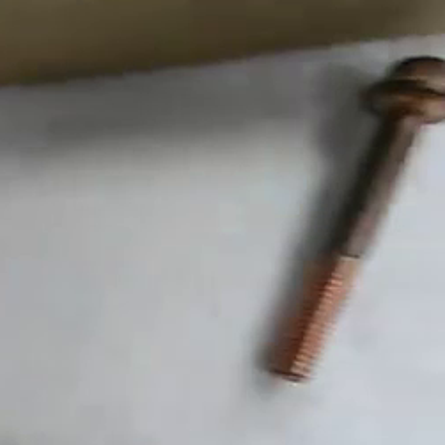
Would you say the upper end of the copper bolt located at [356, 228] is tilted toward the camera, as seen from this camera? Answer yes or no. No.
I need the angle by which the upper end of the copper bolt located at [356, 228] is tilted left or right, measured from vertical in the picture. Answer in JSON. {"direction": "right", "degrees": 24}
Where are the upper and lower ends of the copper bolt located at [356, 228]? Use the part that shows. [431, 57] and [286, 379]
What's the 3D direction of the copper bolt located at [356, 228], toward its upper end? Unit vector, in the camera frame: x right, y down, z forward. [0.35, -0.90, 0.26]
